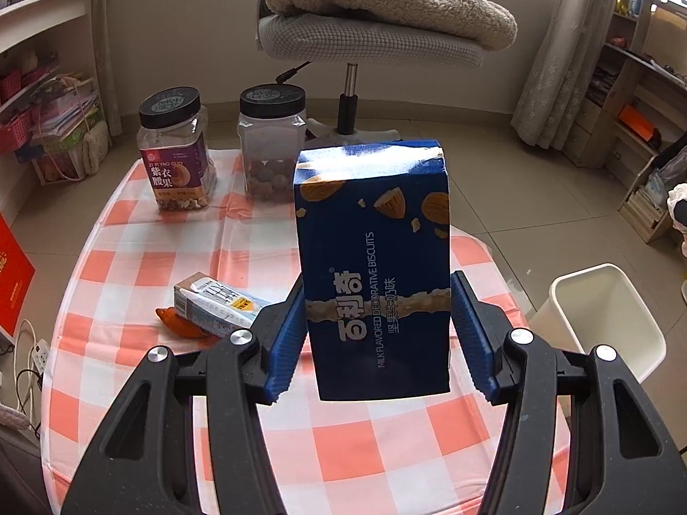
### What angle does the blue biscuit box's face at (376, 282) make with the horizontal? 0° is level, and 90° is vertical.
52 degrees

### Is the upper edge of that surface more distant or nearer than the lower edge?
Nearer

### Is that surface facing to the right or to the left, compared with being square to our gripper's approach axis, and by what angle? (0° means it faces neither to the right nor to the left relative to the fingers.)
1 degree right

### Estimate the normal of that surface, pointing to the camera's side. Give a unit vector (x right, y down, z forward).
x=-0.10, y=0.21, z=-0.97

